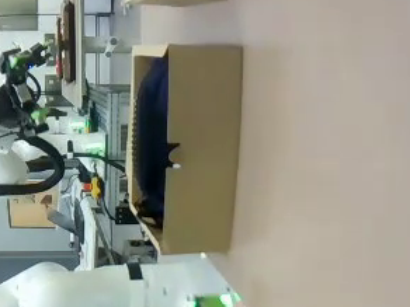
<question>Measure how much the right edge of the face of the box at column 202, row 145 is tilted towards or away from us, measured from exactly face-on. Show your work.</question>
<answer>Normal (right, down, forward): (0.33, 0.22, -0.92)
Result: away by 20 degrees</answer>
